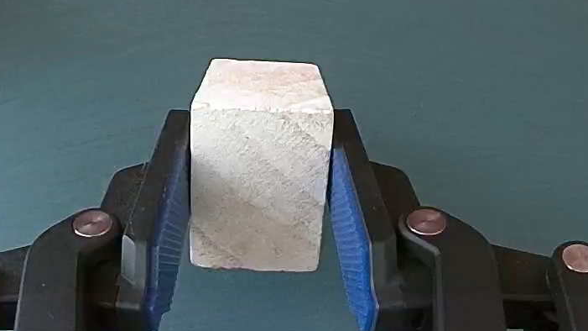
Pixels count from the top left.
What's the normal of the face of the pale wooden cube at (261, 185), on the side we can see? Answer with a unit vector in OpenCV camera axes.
[0.02, 0.48, -0.88]
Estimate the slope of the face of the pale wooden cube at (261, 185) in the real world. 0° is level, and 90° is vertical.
50°
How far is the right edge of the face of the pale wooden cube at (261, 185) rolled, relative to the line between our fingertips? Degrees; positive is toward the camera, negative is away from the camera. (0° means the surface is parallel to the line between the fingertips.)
3
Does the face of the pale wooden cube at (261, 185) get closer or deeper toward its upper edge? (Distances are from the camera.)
closer
